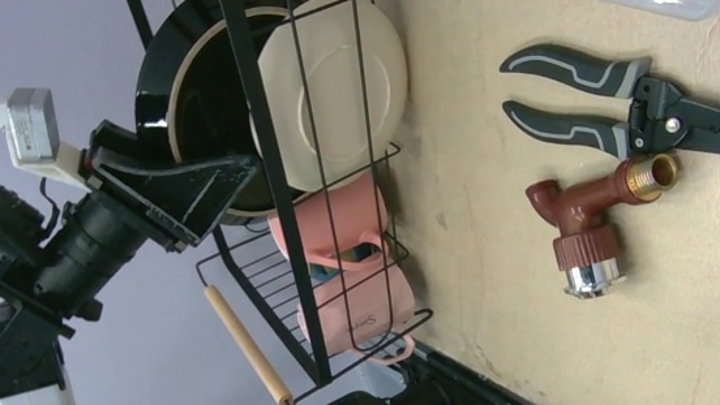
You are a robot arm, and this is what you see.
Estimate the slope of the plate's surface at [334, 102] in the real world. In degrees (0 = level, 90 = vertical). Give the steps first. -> Normal (right, down, forward): (0.58, 0.32, -0.75)
Up: (-0.84, 0.36, -0.40)
Result: 85 degrees
